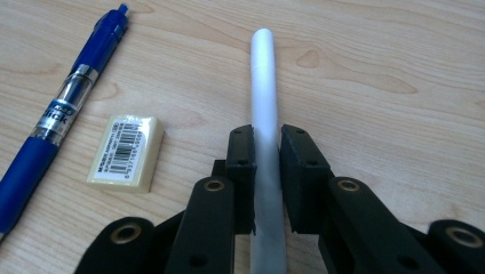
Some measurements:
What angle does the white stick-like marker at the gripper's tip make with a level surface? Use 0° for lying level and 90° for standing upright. 0 deg
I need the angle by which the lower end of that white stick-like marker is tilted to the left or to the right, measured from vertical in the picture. right by 2 deg
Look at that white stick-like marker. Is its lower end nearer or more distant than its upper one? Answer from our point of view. nearer
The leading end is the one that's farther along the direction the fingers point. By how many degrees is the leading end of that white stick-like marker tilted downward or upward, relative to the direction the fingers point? up by 45 deg
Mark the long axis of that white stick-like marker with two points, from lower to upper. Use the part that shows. <271, 273> and <262, 28>
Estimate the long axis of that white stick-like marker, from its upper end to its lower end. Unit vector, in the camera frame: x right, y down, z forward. x=-0.01, y=0.89, z=-0.45
